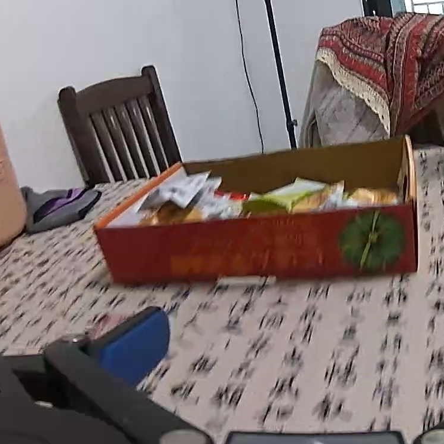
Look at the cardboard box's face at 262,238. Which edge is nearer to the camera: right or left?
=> The right edge.
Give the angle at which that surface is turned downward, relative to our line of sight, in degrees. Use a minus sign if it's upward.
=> 28
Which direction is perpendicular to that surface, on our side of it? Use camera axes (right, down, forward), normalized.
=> (-0.33, 0.42, -0.84)
